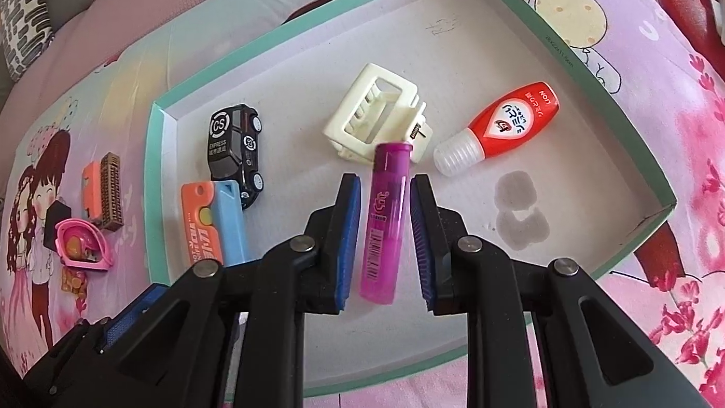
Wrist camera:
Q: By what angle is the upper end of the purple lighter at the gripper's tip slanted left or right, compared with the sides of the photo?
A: right by 6 degrees
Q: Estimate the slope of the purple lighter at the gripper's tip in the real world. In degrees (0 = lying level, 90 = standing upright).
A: 20 degrees
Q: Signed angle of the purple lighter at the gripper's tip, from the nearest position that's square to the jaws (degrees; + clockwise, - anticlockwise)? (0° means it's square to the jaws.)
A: 6
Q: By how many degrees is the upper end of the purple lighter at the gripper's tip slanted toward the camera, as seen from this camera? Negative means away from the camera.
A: 13
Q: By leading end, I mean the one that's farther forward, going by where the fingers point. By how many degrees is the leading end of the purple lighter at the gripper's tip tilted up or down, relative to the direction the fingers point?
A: up by 65 degrees
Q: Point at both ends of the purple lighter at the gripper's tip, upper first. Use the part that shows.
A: column 392, row 141 and column 376, row 303
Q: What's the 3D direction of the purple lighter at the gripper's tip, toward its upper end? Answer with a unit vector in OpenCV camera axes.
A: [0.10, -0.98, -0.16]
